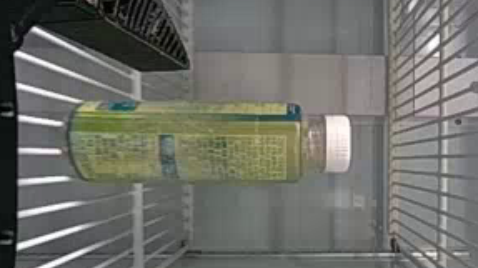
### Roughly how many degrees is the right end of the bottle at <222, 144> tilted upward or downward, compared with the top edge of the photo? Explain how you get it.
Ends: right <350, 148>; left <67, 139>
Result: 2 degrees down

